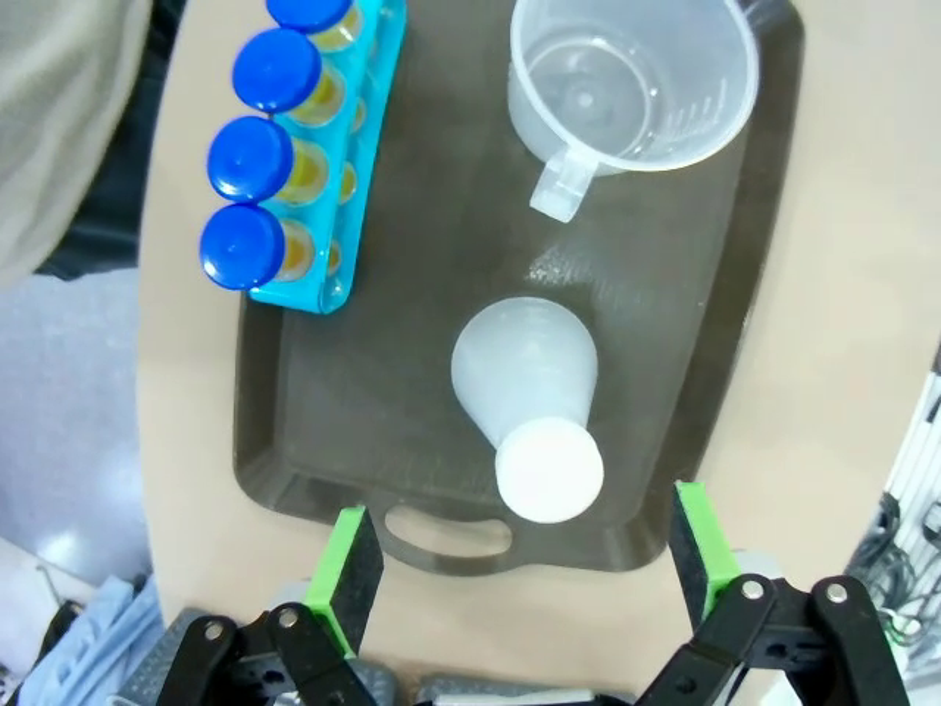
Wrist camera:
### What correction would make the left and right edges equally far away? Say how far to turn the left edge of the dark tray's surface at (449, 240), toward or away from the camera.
turn it toward the camera by 4 degrees

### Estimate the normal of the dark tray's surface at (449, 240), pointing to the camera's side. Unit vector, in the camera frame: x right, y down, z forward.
[-0.03, 0.27, -0.96]

